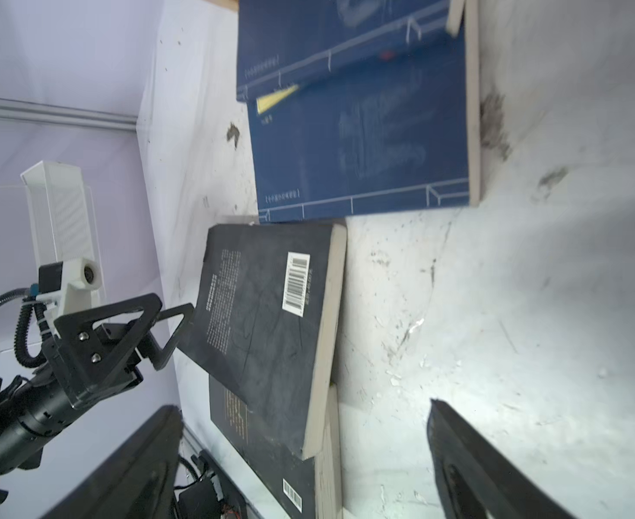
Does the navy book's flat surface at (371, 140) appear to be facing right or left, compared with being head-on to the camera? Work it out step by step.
Normal (right, down, forward): [-0.77, 0.16, -0.62]
Result: left
